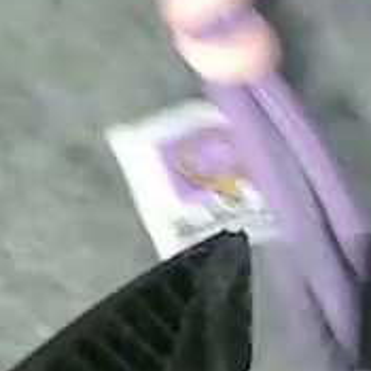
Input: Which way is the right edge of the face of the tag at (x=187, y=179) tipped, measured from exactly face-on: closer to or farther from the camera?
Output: Closer.
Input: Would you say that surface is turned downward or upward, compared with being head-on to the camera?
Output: Down.
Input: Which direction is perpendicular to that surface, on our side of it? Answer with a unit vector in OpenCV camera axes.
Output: x=-0.19, y=0.45, z=-0.87
